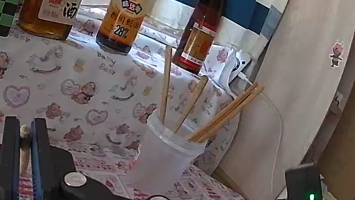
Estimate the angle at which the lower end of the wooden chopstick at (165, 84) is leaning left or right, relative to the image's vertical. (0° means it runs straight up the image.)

left by 6 degrees

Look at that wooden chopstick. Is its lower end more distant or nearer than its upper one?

more distant

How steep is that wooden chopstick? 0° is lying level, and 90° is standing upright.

53 degrees

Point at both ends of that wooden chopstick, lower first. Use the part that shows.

(160, 124) and (169, 45)

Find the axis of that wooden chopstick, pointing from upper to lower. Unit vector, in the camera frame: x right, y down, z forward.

x=-0.11, y=0.68, z=0.73

